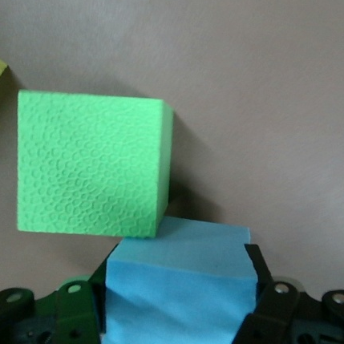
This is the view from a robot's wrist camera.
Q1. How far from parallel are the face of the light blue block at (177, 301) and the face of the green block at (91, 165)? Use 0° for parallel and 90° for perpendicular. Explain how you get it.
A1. Normal (right, down, forward): [-0.12, 0.10, -0.99]
Other normal: [-0.07, 0.14, -0.99]
Result: 4 degrees

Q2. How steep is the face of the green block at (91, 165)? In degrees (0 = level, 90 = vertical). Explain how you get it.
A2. Normal (right, down, forward): [-0.07, 0.14, -0.99]
Up: [-0.09, 0.14, -0.99]
Result: 1 degree

